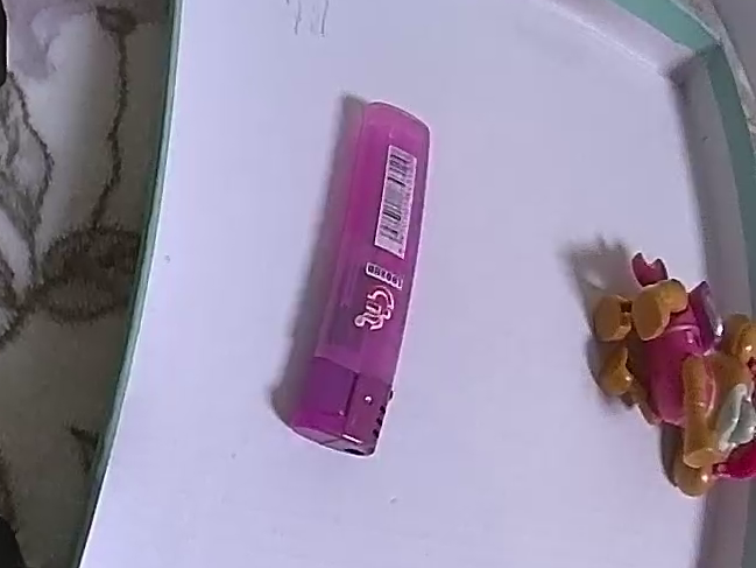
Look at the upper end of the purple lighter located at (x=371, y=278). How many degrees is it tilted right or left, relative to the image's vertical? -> 10 deg right
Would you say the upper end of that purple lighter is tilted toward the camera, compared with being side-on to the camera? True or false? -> false
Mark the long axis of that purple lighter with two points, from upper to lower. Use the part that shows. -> (x=392, y=105) and (x=331, y=447)
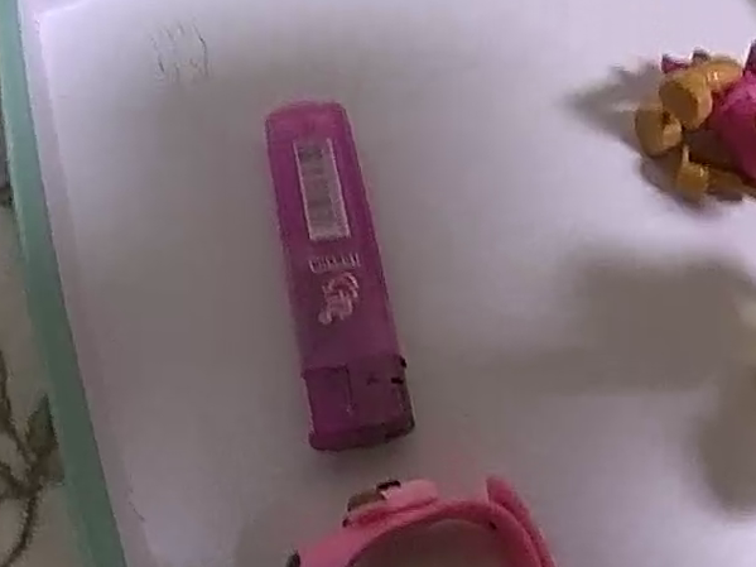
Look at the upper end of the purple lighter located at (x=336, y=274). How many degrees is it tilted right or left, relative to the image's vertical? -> 10 deg left
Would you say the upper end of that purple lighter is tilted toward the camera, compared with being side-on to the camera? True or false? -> false
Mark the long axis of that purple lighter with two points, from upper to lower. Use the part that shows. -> (x=304, y=100) and (x=366, y=448)
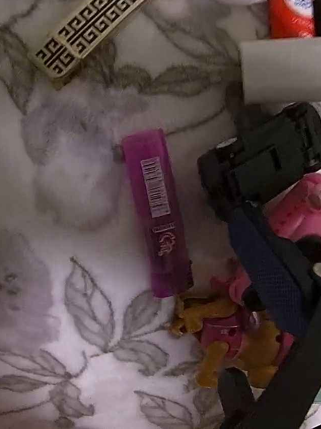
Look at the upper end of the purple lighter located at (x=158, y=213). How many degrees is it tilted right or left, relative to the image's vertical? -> 12 deg left
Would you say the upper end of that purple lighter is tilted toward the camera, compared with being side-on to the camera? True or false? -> true
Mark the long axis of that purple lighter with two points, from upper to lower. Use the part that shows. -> (x=140, y=132) and (x=176, y=295)
